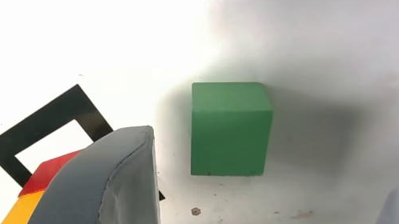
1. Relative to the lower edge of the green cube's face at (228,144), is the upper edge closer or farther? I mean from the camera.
Closer.
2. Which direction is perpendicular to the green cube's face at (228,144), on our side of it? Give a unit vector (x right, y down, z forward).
[0.00, 0.40, -0.91]
